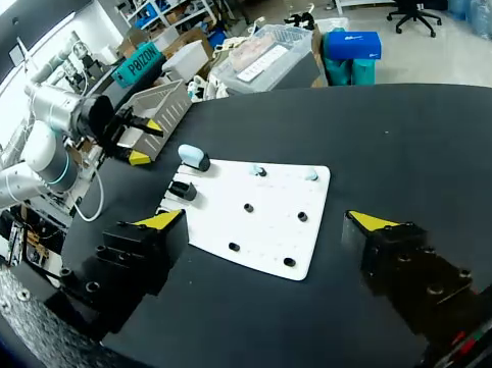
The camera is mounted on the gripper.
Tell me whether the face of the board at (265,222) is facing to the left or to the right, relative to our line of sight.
Left.
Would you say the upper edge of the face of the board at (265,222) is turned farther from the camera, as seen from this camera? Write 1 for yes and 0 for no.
1
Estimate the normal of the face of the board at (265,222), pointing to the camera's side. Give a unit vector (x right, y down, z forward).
(-0.45, -0.47, -0.76)
